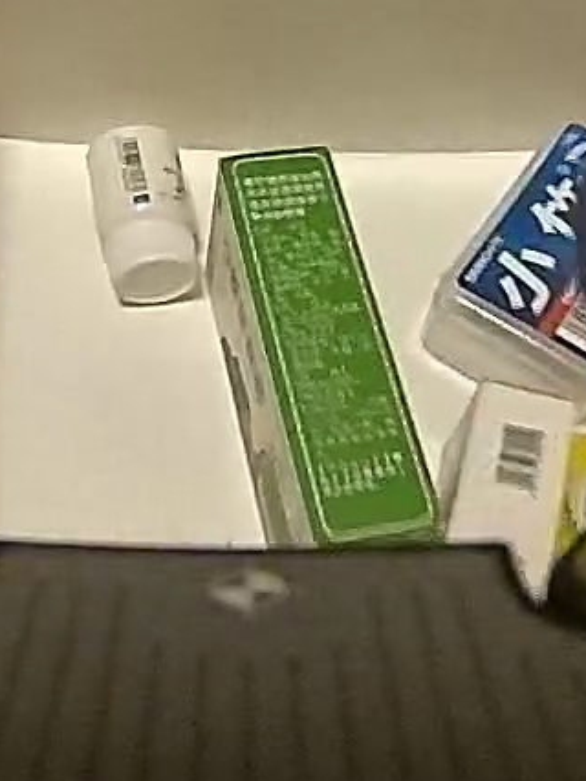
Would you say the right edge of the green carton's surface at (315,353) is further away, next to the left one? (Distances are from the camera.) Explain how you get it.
Normal (right, down, forward): x=0.11, y=-0.48, z=-0.87
Result: yes

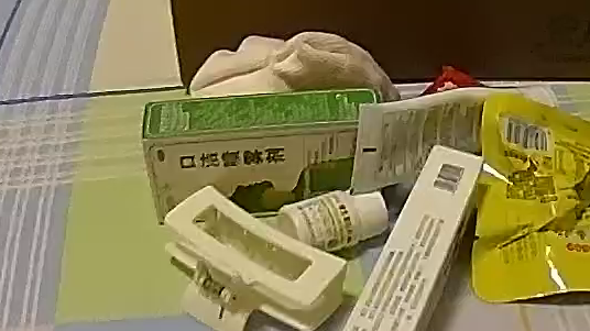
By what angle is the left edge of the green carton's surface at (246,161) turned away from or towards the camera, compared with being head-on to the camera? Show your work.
Normal (right, down, forward): x=0.06, y=0.63, z=-0.77
Result: 1 deg towards

